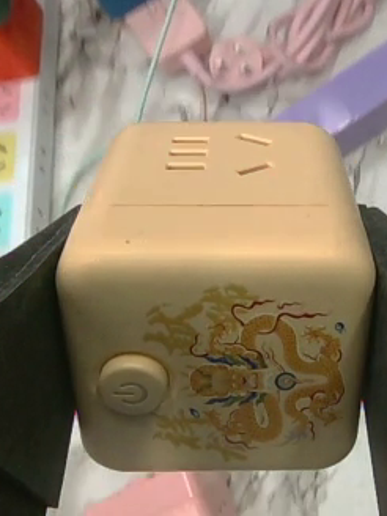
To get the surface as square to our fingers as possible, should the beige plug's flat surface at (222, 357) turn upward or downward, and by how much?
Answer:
turn it 24 degrees down
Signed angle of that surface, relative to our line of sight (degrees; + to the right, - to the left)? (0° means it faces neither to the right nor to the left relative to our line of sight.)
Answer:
-3
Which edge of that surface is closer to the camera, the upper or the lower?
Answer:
upper
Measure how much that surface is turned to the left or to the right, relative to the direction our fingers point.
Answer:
0 degrees
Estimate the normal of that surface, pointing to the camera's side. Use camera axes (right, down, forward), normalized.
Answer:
[-0.08, 0.60, -0.80]
